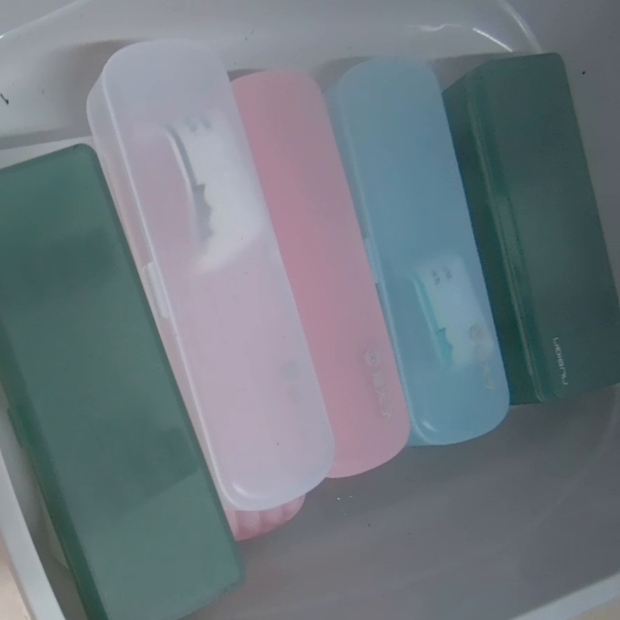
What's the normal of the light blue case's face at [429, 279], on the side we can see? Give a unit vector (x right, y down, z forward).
(0.69, -0.17, -0.70)
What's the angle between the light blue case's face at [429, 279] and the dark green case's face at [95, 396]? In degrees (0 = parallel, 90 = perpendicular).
4°
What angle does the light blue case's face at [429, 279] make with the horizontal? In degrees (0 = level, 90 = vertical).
4°
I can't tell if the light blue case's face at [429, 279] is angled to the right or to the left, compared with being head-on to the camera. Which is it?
Right
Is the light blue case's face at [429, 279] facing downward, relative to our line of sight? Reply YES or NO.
NO
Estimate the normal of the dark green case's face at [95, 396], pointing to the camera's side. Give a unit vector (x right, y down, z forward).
(0.68, -0.24, -0.69)
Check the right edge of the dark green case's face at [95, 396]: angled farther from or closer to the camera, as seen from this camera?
Farther
